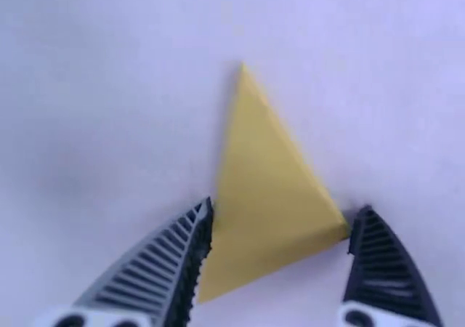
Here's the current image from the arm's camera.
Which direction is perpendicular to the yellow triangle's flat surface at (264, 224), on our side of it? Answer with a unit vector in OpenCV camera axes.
[-0.18, 0.35, -0.92]
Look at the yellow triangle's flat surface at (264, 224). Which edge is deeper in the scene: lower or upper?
The lower edge.
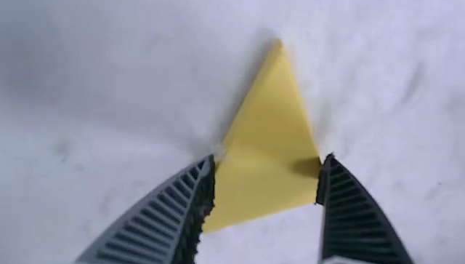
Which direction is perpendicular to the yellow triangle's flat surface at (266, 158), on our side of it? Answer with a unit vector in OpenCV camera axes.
[-0.04, 0.55, -0.84]
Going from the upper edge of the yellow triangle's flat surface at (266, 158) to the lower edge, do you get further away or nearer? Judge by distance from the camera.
Further away.
